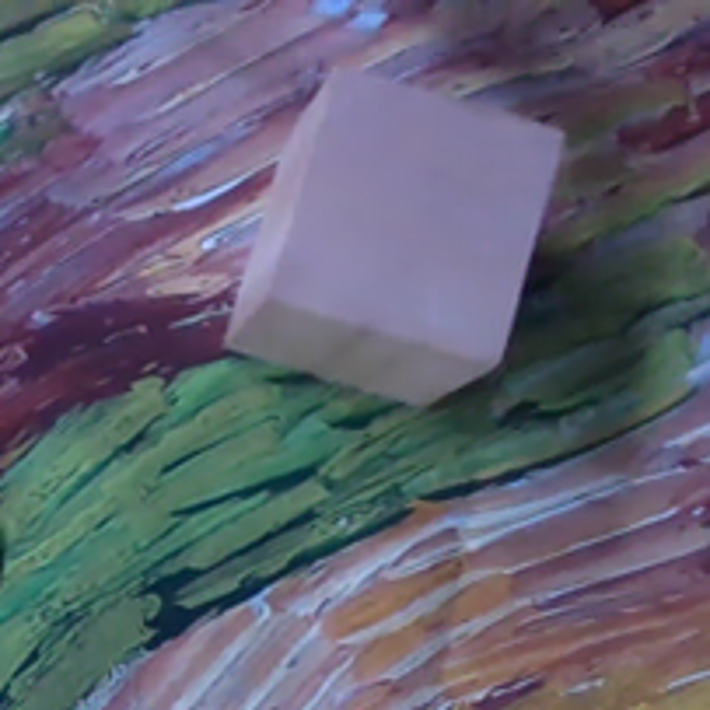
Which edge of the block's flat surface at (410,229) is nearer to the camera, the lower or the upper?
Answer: Lower
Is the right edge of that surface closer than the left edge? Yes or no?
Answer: No
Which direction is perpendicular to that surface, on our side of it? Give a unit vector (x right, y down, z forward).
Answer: x=0.22, y=-0.18, z=-0.96
